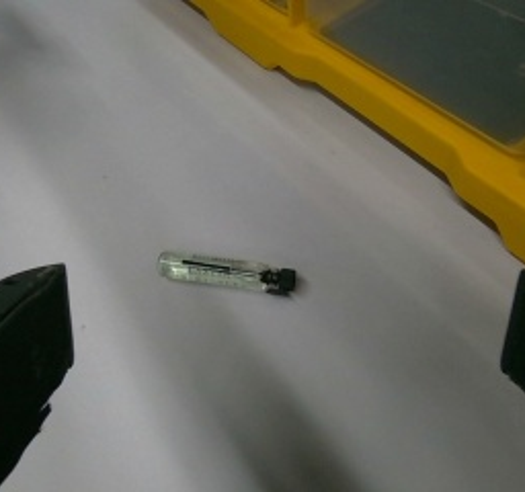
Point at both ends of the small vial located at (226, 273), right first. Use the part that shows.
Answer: (295, 282) and (158, 263)
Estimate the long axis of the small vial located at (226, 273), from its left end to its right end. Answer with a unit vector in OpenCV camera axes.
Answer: [0.97, 0.11, -0.23]
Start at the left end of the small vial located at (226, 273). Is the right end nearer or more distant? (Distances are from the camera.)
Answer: nearer
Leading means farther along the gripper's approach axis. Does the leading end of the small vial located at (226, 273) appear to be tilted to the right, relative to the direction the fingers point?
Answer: no
